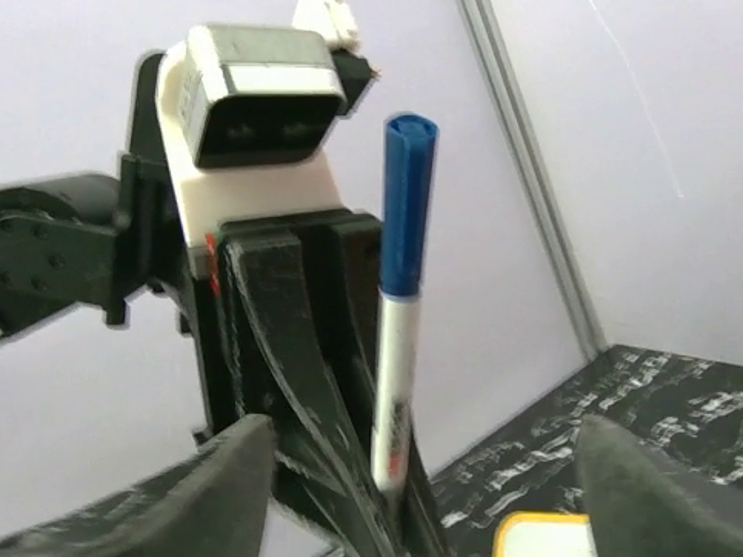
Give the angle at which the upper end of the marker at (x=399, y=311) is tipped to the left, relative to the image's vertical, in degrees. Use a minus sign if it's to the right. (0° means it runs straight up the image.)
-3
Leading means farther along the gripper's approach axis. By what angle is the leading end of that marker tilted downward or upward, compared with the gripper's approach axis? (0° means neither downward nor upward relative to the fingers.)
74 degrees up.
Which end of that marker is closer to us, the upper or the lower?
Upper.
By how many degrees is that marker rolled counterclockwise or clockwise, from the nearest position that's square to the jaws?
6 degrees CW.
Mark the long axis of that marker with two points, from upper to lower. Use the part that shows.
(x=412, y=114) and (x=388, y=502)
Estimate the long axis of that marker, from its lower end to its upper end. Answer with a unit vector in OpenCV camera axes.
x=0.03, y=-0.90, z=-0.44
